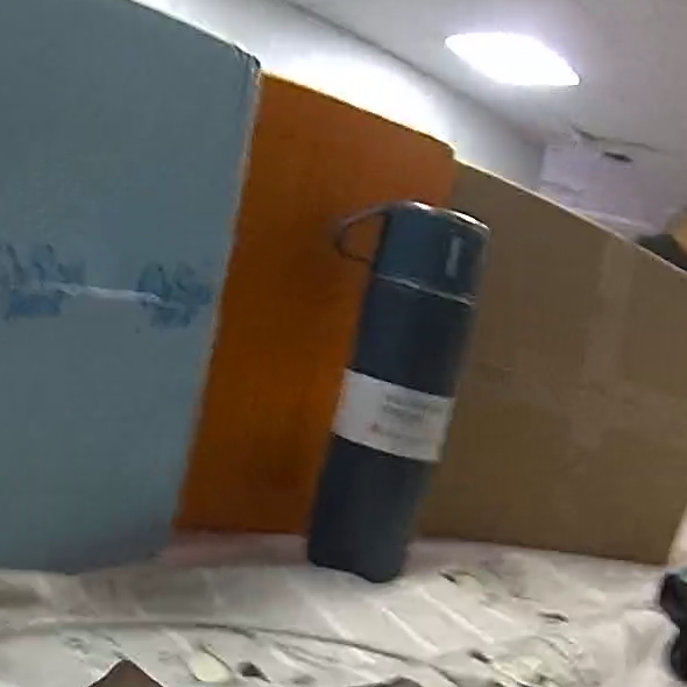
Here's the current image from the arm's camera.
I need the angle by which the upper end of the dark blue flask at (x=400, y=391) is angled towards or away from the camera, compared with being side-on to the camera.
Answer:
4 degrees towards
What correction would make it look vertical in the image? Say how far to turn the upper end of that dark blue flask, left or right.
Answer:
turn it 15 degrees left
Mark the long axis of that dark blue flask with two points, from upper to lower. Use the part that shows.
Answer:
(x=446, y=209) and (x=347, y=573)
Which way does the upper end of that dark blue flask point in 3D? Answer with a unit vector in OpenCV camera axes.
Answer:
[0.26, -0.97, -0.03]
